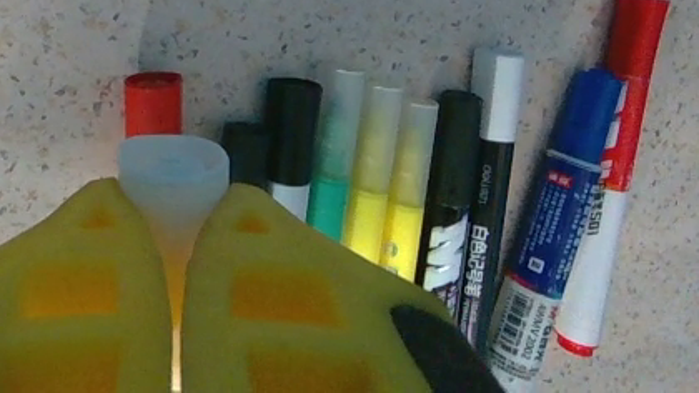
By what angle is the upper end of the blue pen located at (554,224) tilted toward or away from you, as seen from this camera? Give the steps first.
Ends: upper (601,68); lower (504,390)
Axis, lower to upper (right, down, forward): (0.32, -0.93, -0.19)
Result: 7° toward.

